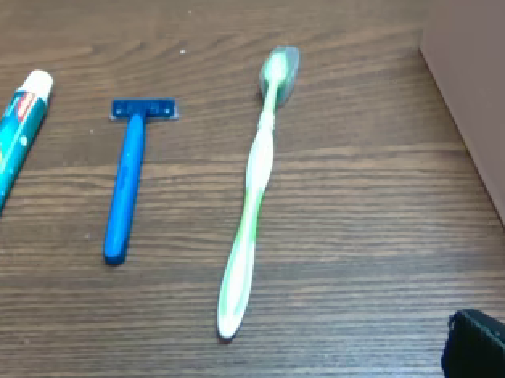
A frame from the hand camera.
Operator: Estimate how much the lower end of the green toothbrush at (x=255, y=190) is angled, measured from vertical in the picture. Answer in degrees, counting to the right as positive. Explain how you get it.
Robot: Ends: lower (x=224, y=340); upper (x=284, y=45)
Result: -12
